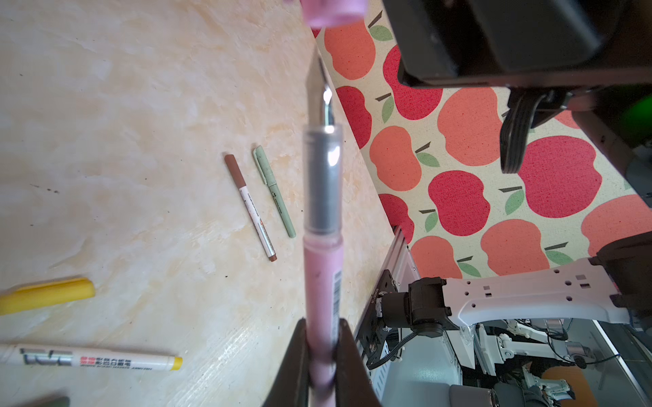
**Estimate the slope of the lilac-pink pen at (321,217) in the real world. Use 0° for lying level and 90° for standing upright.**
26 deg

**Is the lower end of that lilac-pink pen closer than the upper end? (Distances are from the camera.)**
no

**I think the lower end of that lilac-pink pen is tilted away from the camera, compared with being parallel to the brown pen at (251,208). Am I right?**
yes

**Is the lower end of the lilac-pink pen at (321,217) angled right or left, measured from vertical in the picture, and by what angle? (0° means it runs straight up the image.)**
right by 1 deg

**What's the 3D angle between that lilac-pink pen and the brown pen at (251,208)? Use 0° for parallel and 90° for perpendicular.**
25 deg

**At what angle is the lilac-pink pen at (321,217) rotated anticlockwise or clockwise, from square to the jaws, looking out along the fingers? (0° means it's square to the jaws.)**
anticlockwise by 1 deg

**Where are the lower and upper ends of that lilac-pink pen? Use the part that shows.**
(325,406) and (318,49)

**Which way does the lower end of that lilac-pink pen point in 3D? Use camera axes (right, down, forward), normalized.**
[0.01, 0.93, 0.36]

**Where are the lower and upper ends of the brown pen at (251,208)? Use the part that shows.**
(274,260) and (227,154)

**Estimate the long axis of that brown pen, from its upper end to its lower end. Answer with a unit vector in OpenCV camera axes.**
[0.39, 0.91, 0.14]

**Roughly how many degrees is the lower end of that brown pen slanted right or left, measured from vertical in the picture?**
right by 24 deg

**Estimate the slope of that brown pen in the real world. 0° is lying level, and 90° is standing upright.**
1 deg

